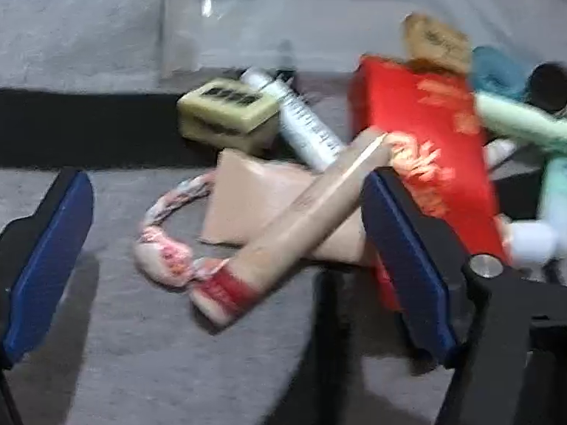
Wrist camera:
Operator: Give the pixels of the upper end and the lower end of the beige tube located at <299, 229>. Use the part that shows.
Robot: <385, 134> and <206, 316>
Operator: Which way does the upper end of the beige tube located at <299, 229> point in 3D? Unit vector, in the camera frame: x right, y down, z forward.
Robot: x=0.69, y=-0.70, z=0.17
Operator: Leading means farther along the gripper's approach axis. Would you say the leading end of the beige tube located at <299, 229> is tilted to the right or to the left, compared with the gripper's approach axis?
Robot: Right.
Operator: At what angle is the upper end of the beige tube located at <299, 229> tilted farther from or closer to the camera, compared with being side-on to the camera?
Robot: Farther by 10°.
